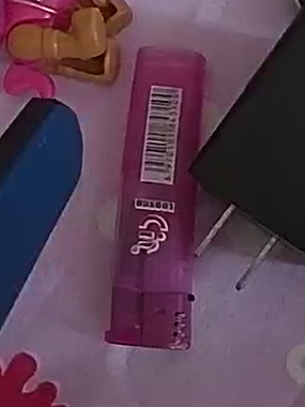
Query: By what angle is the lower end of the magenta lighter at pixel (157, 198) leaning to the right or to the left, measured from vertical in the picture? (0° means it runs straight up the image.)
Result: 3° to the left
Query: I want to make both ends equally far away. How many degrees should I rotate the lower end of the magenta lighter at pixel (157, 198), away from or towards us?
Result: turn it 12° away from us
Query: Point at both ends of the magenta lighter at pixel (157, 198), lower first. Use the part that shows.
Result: (152, 349) and (169, 47)
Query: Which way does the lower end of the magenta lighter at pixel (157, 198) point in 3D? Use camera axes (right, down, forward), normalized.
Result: x=-0.08, y=0.98, z=-0.19
